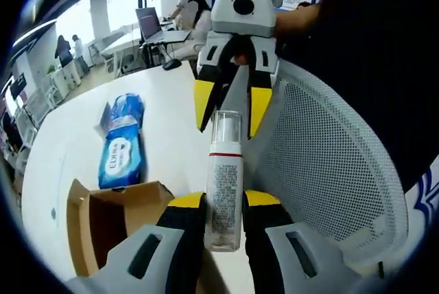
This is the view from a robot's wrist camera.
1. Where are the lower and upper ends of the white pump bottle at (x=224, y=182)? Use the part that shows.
(x=221, y=252) and (x=227, y=110)
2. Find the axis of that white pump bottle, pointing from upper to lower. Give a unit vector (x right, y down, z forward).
[-0.06, 0.93, -0.35]
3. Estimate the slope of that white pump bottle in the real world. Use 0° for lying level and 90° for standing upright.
14 degrees
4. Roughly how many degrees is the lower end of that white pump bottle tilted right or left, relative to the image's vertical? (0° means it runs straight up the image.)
Left by 3 degrees
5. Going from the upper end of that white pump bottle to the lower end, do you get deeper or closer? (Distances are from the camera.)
Closer
